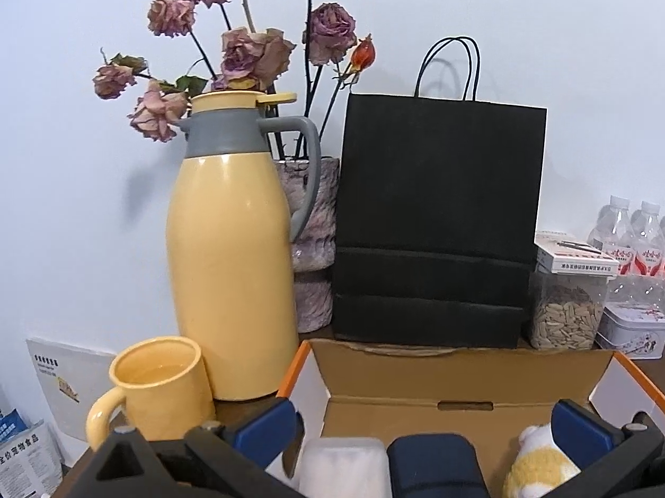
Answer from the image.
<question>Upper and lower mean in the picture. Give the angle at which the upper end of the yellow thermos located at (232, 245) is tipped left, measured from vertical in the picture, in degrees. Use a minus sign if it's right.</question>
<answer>5</answer>
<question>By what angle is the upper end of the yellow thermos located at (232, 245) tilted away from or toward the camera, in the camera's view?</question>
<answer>4 deg toward</answer>
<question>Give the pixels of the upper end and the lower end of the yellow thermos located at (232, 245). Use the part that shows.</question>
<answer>(229, 90) and (255, 399)</answer>
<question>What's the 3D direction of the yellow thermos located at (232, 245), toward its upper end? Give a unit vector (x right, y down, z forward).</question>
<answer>[-0.07, -0.99, -0.10]</answer>
